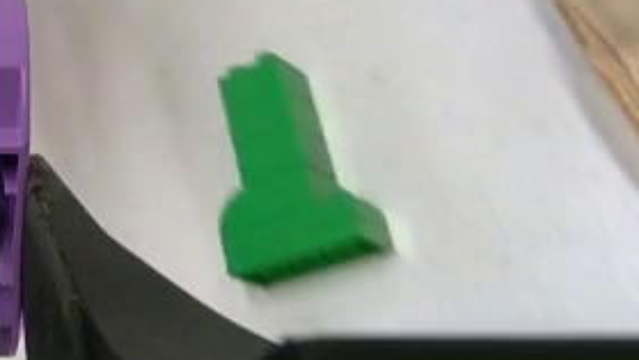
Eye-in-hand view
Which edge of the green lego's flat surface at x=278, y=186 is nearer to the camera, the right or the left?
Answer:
Right
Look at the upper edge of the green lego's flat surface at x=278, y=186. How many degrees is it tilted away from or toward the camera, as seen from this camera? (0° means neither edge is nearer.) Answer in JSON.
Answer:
{"direction": "away", "degrees": 16}
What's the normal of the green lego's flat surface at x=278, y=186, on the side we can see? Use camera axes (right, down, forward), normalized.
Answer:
x=-0.44, y=-0.24, z=-0.87
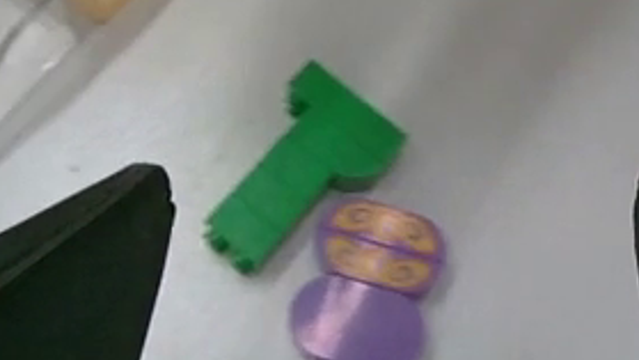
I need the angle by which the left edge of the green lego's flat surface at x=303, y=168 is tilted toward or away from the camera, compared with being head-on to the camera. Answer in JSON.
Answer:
{"direction": "toward", "degrees": 1}
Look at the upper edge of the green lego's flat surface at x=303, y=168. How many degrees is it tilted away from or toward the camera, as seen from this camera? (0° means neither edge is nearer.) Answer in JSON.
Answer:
{"direction": "away", "degrees": 15}
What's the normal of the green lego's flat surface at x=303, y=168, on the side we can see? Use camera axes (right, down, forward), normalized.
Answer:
x=0.03, y=-0.25, z=-0.97
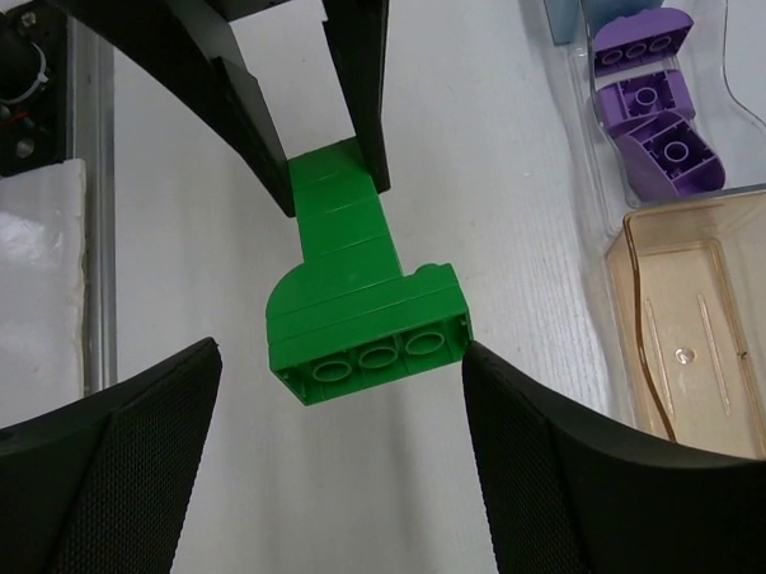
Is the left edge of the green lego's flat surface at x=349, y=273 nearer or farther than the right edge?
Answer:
Farther
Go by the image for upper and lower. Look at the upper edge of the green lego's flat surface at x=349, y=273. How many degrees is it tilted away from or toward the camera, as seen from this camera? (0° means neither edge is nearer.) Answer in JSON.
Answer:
{"direction": "away", "degrees": 37}
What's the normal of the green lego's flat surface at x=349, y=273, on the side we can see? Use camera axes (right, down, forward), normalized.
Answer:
x=-0.23, y=-0.56, z=-0.80
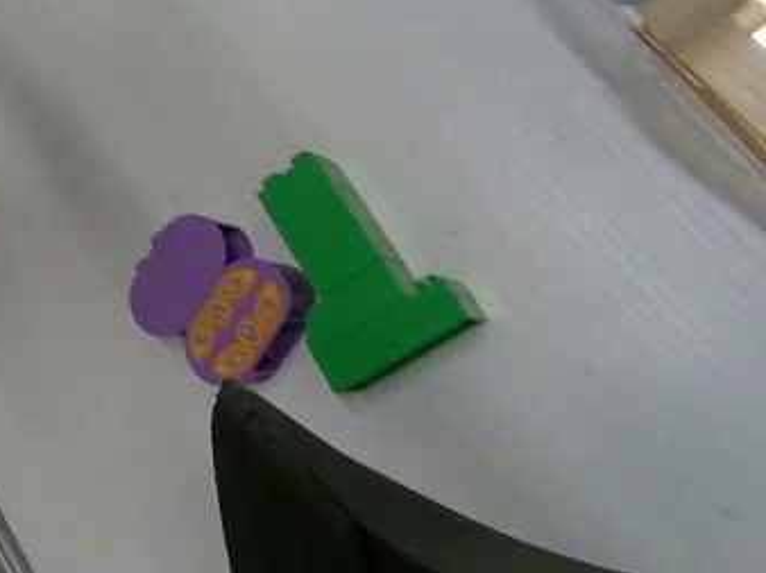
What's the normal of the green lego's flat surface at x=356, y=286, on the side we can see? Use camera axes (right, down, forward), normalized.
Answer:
x=-0.30, y=-0.06, z=-0.95
